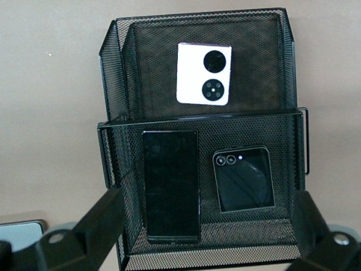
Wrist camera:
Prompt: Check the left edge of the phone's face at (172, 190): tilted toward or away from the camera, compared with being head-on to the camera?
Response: Away.

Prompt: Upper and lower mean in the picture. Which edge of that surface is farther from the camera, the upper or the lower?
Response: Lower.

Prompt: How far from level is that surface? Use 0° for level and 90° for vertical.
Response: 3 degrees.

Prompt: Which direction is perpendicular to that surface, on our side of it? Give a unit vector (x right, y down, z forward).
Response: (-0.14, 0.24, -0.96)

